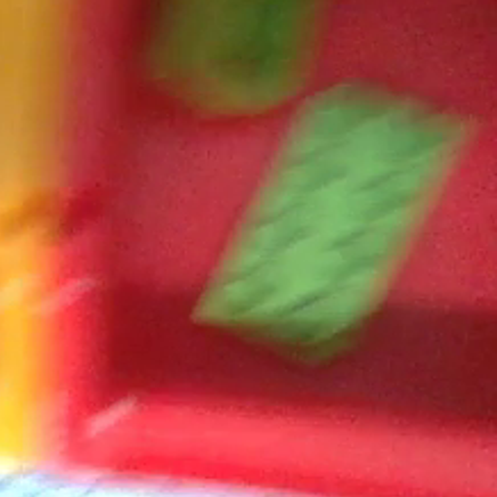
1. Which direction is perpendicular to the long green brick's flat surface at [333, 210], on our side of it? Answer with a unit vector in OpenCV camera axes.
x=0.09, y=-0.19, z=-0.98
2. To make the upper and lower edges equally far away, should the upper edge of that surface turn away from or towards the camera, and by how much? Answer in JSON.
{"turn": "towards", "degrees": 13}
